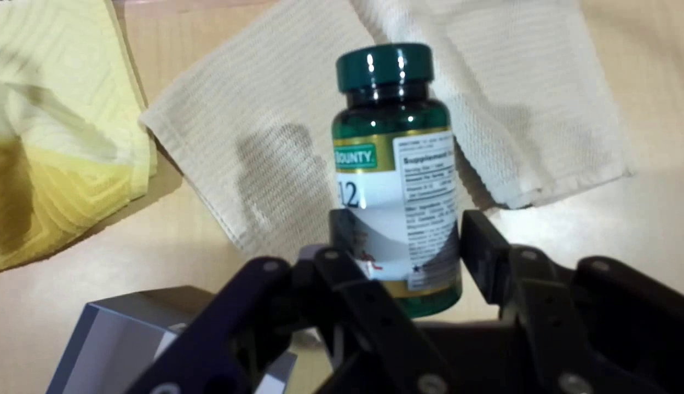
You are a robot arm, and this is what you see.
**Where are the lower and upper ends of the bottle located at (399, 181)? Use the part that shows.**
(416, 317) and (381, 44)

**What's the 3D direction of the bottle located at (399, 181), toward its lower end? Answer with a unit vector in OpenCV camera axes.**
(0.15, 0.98, 0.12)

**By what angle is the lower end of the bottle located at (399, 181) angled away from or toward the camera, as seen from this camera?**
Away by 7°

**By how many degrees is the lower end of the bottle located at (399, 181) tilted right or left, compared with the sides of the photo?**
Right by 7°

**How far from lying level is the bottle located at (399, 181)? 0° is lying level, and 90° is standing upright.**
10°

